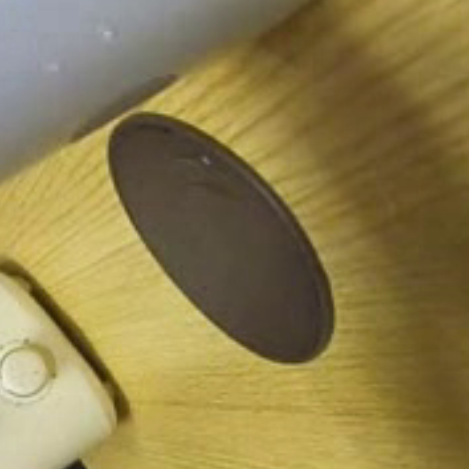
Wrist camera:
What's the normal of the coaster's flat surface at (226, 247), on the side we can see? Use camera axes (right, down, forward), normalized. [-0.70, 0.54, -0.46]
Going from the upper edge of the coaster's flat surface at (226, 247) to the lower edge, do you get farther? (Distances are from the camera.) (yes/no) Yes.
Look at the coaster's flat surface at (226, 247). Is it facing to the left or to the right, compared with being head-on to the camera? Left.
